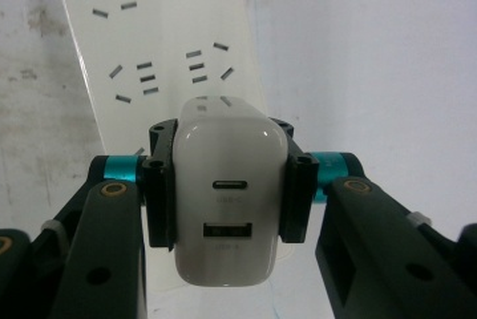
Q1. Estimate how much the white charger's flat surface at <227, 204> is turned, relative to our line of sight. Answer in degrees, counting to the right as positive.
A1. 6

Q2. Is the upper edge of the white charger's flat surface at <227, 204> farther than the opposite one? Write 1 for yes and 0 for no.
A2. 0

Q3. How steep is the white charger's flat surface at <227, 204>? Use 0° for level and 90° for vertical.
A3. 9 degrees

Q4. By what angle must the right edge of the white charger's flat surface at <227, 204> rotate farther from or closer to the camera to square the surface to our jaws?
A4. turn it farther from the camera by 1 degree

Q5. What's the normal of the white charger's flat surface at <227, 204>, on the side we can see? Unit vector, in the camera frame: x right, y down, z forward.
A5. [0.14, 0.26, -0.96]

